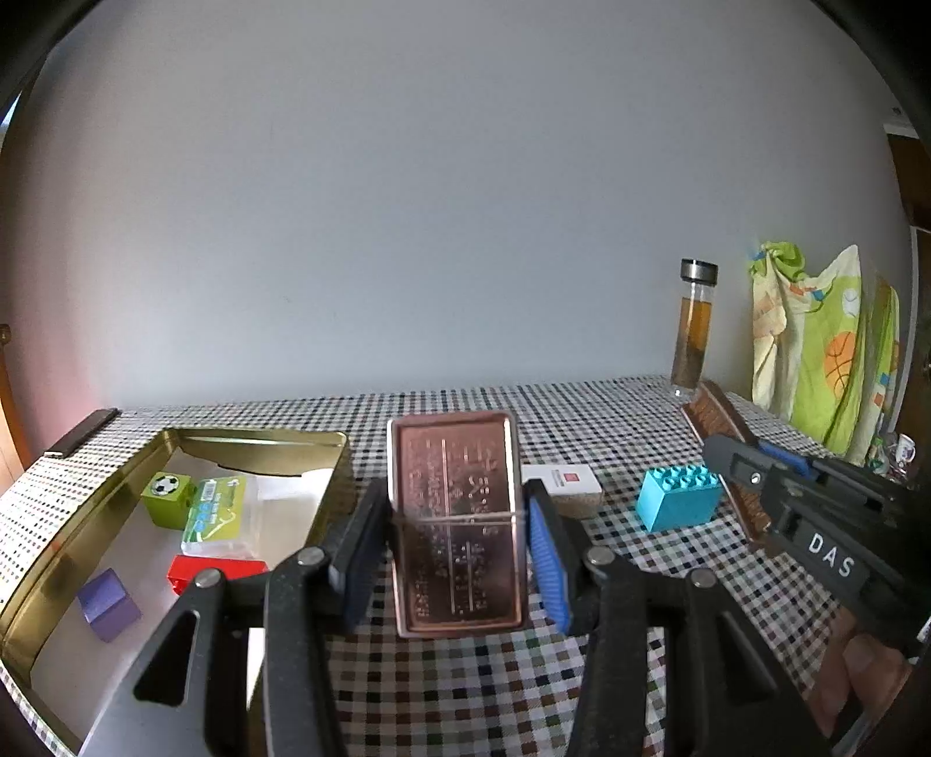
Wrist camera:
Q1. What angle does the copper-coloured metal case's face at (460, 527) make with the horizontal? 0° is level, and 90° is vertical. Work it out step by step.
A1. Normal (right, down, forward): [0.02, -0.34, -0.94]
Up: [0.02, -0.95, -0.32]
Result: 51°.

